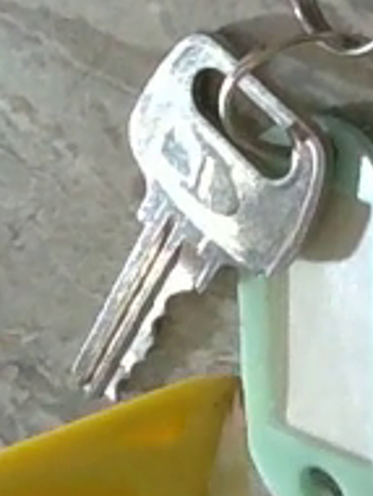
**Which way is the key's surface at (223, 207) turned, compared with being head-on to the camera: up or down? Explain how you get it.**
Normal (right, down, forward): [-0.57, 0.42, -0.71]
Result: down

